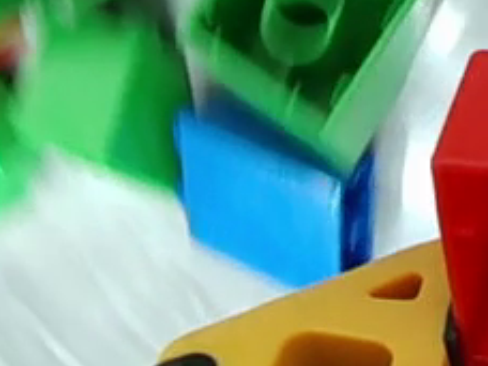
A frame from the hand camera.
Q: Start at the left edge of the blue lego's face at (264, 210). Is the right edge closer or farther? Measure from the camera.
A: closer
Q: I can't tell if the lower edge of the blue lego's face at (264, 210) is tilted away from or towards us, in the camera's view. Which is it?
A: away from us
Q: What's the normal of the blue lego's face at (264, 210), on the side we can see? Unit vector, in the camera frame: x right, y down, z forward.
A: [-0.56, 0.46, -0.69]
